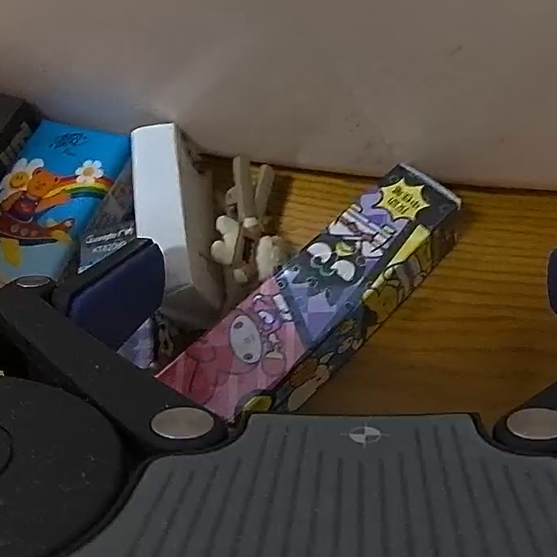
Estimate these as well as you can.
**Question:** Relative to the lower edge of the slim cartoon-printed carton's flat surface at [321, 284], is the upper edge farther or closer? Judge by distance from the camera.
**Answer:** farther

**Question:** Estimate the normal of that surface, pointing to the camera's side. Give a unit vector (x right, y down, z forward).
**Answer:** [-0.17, -0.43, -0.89]

